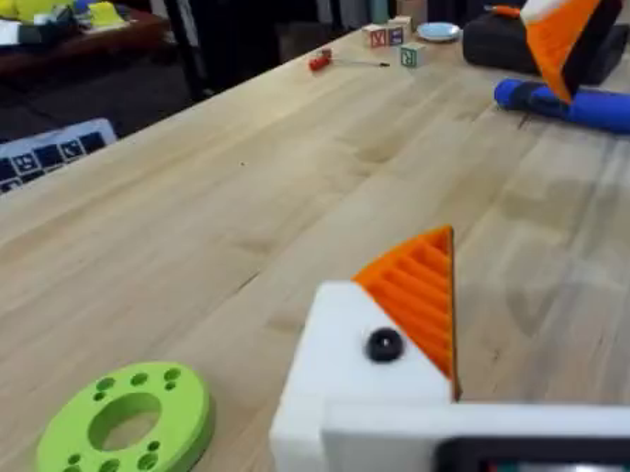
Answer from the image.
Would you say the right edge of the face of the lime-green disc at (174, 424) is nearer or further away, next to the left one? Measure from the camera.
Nearer
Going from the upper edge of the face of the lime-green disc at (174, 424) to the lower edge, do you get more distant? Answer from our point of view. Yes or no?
No
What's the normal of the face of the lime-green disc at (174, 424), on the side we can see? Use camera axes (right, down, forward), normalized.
x=-0.15, y=-0.79, z=-0.60
